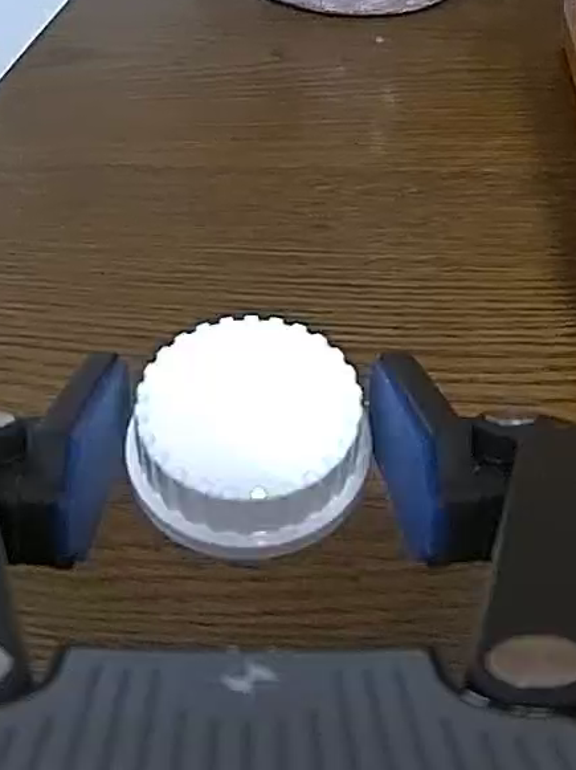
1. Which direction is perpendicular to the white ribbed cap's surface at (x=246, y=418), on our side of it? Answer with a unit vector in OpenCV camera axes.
x=-0.04, y=-0.59, z=-0.81
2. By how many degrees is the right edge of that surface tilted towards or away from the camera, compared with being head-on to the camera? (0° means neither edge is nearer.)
5° towards
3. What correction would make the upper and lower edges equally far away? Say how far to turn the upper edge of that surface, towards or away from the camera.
turn it 34° towards the camera
